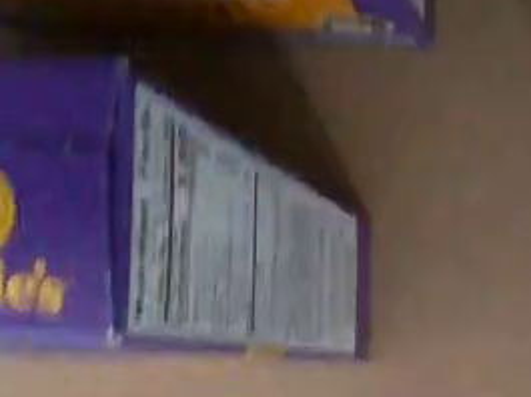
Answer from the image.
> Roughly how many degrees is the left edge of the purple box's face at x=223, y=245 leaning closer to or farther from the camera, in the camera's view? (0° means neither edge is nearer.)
72 deg closer
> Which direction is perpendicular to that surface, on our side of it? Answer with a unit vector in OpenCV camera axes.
(0.96, -0.01, -0.27)
